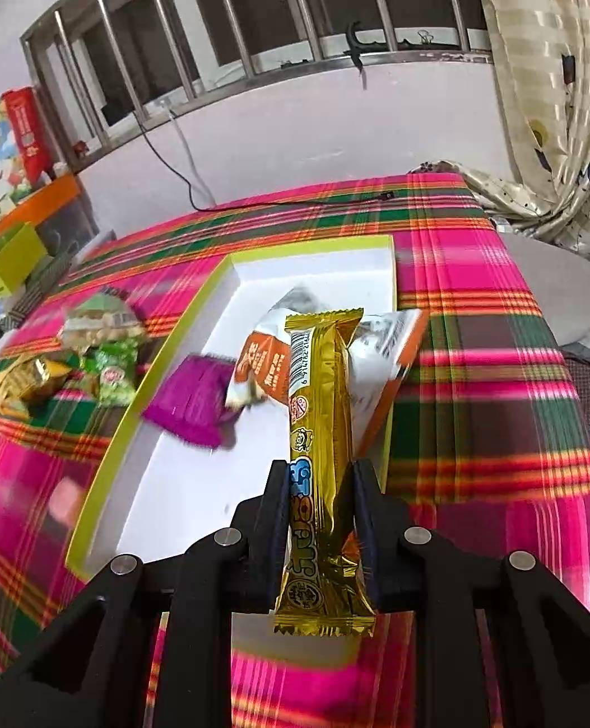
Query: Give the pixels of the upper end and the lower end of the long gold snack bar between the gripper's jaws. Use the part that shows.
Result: (317,309) and (323,636)
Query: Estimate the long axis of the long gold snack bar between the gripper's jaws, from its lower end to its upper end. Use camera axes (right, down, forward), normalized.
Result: (0.02, -0.86, 0.51)
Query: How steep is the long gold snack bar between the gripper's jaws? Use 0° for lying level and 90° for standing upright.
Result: 13°
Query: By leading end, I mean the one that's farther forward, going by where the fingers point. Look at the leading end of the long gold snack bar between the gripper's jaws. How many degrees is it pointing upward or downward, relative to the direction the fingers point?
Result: up by 47°
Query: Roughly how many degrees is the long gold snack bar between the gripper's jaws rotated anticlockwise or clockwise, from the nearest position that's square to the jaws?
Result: anticlockwise by 1°
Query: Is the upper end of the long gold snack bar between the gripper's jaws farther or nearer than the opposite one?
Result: farther
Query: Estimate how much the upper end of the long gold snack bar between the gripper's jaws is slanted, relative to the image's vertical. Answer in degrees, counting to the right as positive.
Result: -1
